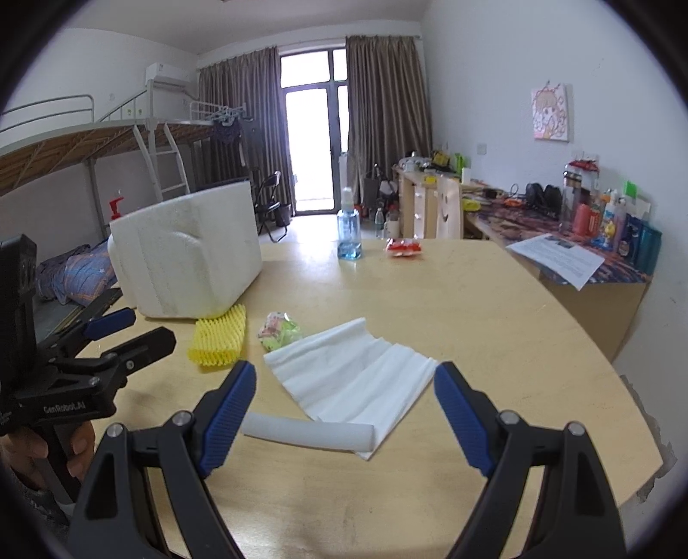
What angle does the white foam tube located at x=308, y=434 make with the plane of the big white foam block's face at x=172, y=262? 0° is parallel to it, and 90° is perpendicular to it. 7°
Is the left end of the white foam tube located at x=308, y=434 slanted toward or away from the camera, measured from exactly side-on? Away
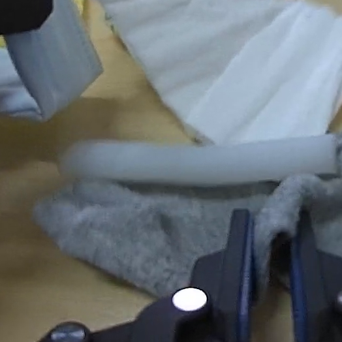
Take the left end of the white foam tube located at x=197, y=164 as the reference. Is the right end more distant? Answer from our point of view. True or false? False
